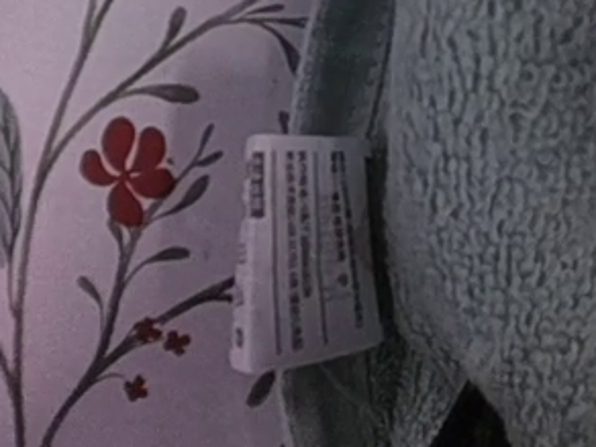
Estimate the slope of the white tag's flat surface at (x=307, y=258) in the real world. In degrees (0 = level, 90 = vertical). 30°
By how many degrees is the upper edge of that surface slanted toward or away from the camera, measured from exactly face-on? 6° toward the camera
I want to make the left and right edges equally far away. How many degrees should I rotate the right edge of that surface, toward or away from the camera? turn it 38° toward the camera
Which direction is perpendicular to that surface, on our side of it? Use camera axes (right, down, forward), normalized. (0.60, 0.04, -0.80)
